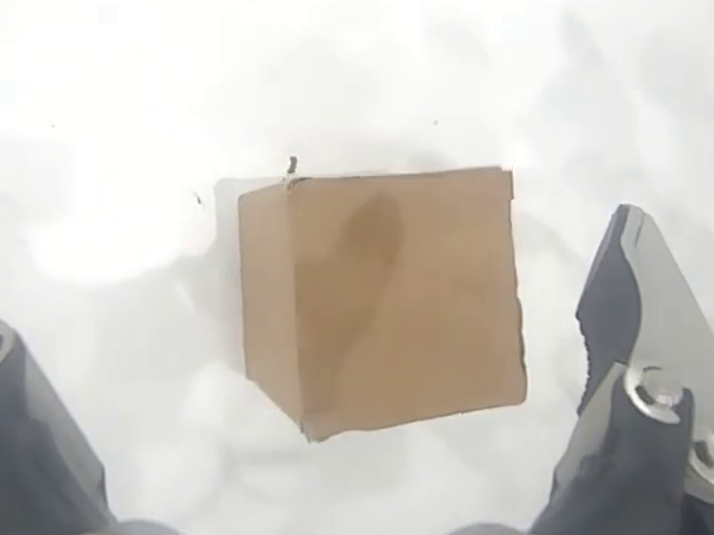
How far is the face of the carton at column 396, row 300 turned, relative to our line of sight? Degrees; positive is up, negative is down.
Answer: -6
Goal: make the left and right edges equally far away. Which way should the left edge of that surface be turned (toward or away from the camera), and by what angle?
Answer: turn it away from the camera by 25 deg
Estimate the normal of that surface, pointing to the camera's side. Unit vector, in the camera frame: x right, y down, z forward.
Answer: x=0.37, y=0.05, z=-0.93
